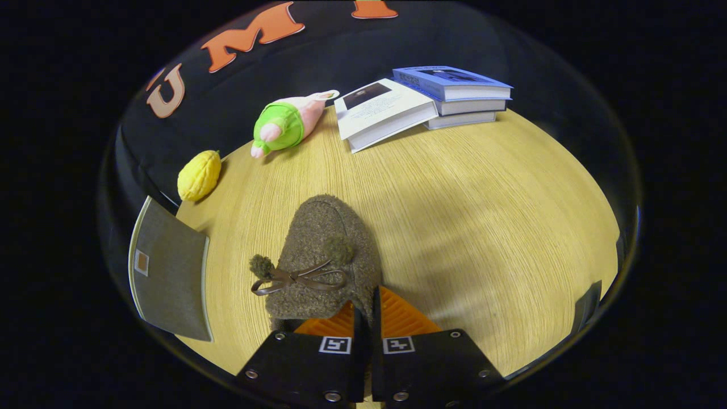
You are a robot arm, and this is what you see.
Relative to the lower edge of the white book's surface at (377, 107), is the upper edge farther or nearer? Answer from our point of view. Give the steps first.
Normal (right, down, forward): (-0.47, -0.47, -0.74)
Result: Farther
